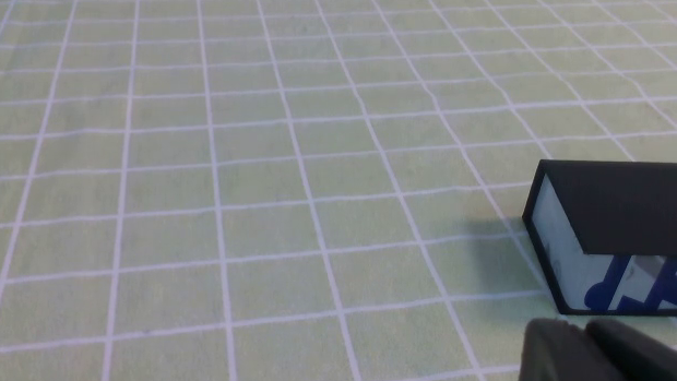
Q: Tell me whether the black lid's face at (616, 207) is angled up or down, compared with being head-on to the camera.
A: up
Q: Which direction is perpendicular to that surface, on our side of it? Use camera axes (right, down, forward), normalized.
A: (0.04, -0.77, -0.63)
